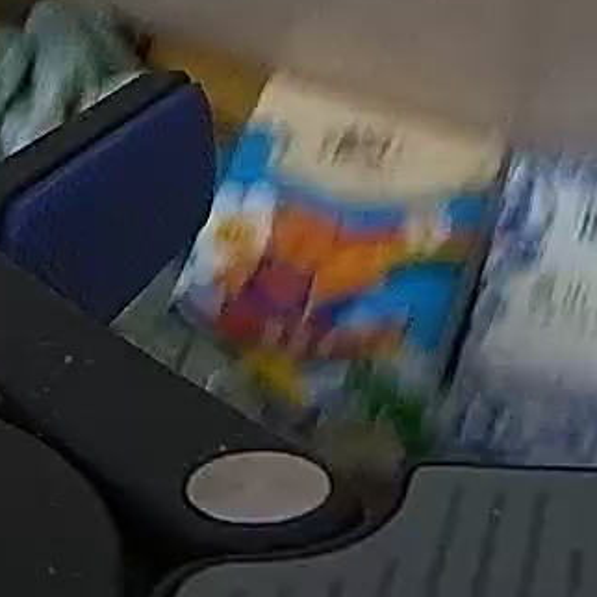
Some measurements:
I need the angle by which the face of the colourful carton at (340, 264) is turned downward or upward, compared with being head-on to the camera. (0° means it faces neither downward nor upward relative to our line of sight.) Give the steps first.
Normal (right, down, forward): (-0.02, -0.41, -0.91)
Result: 26° up
